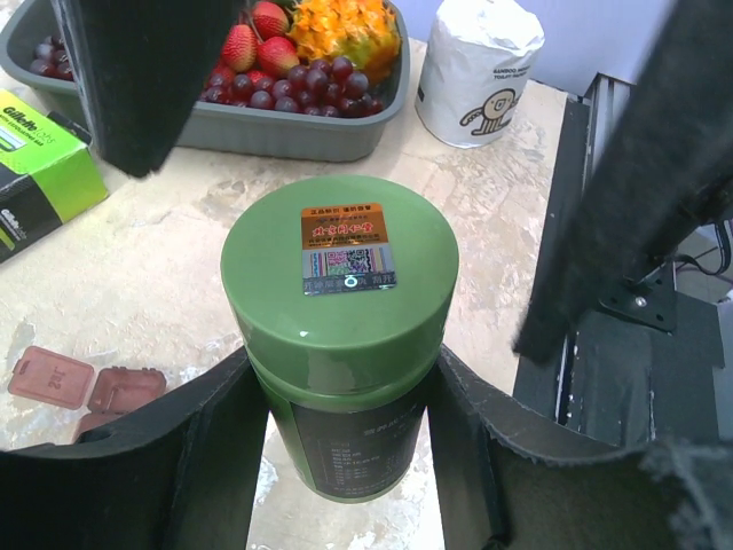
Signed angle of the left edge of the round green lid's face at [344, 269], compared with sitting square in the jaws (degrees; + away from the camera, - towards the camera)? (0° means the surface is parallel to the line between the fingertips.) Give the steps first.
Normal (right, down, forward): [-0.01, -0.63, -0.78]
Line between the fingertips: [1.00, 0.00, 0.00]
Result: 1

